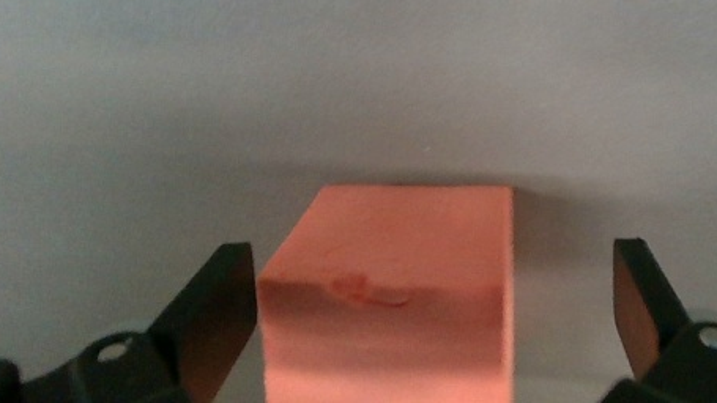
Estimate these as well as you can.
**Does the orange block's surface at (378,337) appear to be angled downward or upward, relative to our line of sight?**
Downward

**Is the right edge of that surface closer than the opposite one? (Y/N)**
Y

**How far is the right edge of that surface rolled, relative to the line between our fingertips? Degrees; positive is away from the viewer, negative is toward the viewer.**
-5

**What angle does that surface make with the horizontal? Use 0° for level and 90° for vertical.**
3°

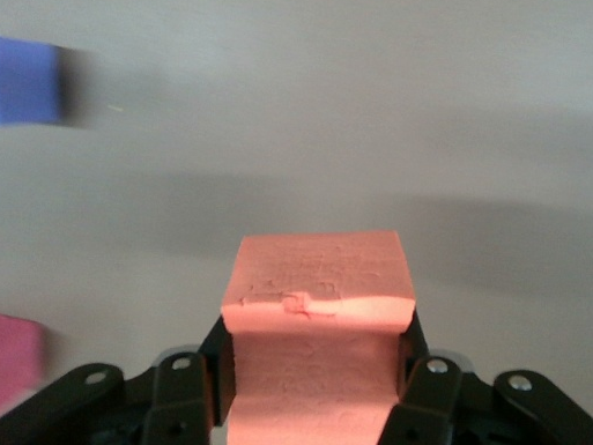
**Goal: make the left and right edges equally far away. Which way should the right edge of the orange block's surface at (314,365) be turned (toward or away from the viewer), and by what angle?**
Turn it 2° away from the viewer

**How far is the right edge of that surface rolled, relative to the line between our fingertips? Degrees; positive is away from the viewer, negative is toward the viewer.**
2

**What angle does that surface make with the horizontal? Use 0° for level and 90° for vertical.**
7°

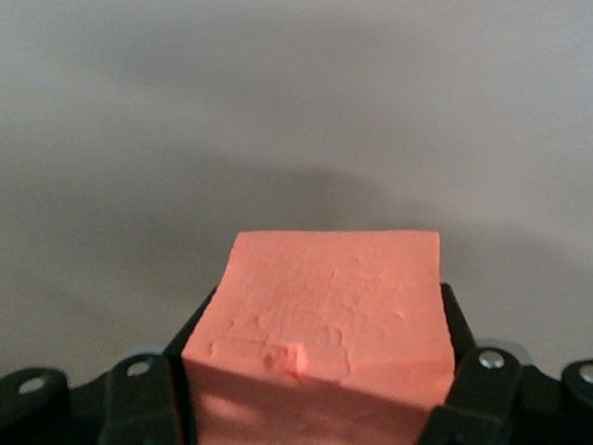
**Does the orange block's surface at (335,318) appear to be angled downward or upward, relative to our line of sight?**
Upward

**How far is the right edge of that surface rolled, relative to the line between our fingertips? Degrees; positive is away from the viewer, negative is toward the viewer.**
0

